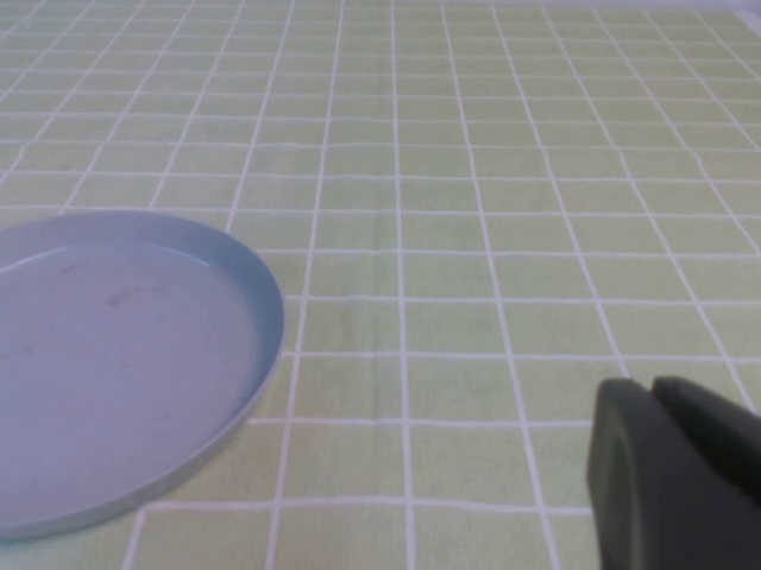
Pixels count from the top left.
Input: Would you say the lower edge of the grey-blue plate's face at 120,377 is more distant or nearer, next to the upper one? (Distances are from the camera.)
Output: Nearer.
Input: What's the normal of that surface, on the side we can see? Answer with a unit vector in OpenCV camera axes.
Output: (0.01, -0.78, -0.63)
